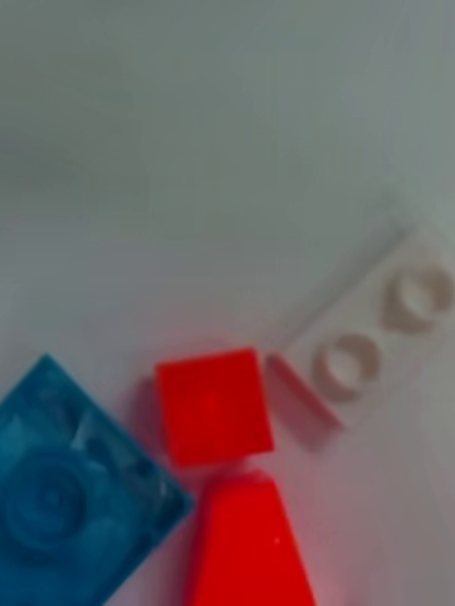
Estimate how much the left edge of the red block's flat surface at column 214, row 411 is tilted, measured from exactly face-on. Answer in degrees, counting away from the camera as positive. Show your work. Normal (right, down, forward): [0.08, 0.04, -1.00]
Result: -4
